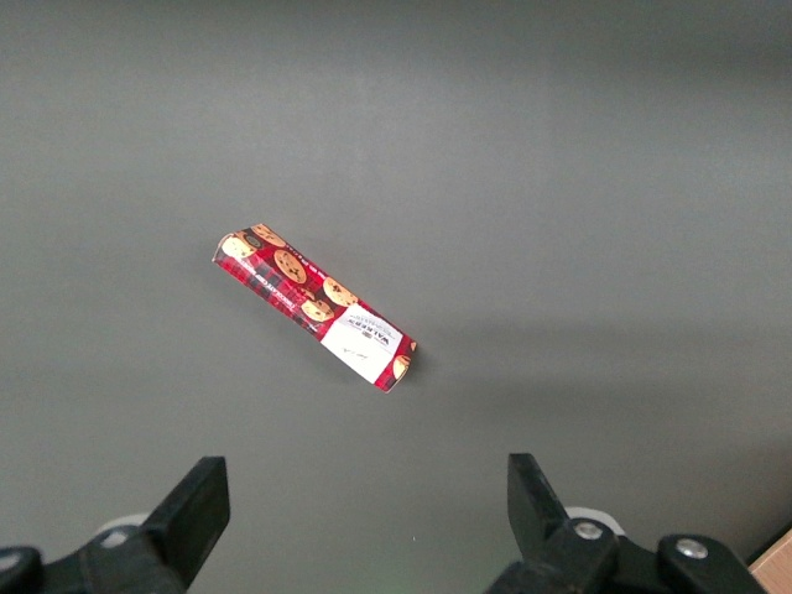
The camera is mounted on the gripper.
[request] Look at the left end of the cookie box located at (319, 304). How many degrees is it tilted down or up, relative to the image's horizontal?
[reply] Up by 38 degrees.
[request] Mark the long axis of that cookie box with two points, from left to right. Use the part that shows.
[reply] (227, 233) and (406, 371)
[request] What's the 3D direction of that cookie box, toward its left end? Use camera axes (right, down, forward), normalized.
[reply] x=-0.77, y=-0.62, z=-0.13
